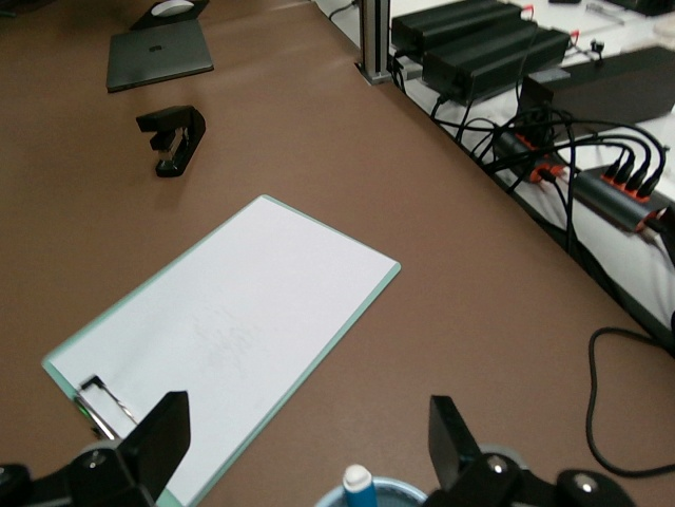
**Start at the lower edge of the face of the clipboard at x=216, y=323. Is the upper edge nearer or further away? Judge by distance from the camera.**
Further away

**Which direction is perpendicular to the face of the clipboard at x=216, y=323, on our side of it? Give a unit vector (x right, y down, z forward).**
(-0.07, -0.68, -0.73)

